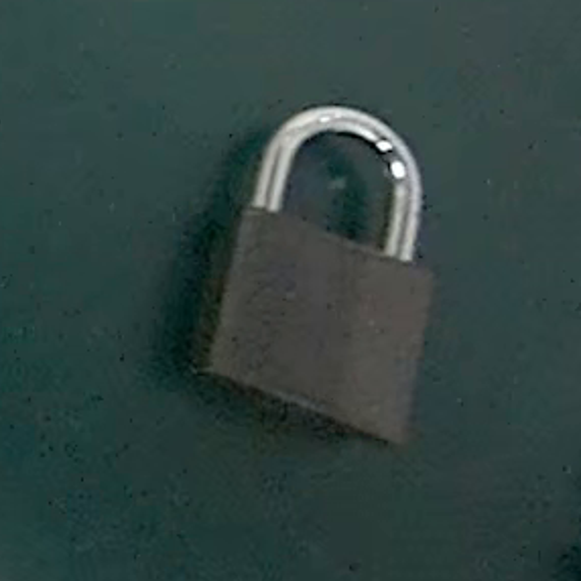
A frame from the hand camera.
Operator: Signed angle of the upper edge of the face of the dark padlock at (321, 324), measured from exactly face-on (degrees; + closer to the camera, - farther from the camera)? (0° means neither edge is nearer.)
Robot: -5
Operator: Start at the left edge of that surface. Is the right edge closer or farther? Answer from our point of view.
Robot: Farther.
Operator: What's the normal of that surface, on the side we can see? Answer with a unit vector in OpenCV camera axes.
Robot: x=0.49, y=-0.10, z=-0.87
